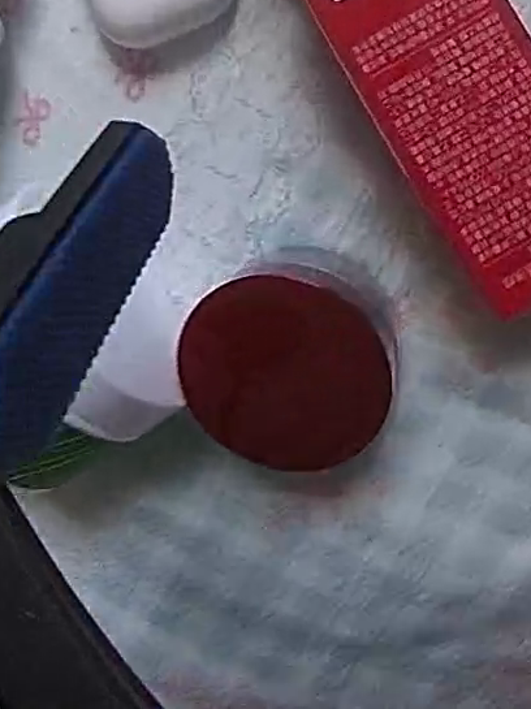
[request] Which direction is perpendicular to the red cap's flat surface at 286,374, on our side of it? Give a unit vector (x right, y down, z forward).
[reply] [-0.23, 0.31, -0.92]
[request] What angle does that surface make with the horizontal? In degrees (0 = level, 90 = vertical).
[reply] 3 deg
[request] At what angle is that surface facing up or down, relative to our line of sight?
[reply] down by 20 deg
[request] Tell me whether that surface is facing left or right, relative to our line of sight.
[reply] left
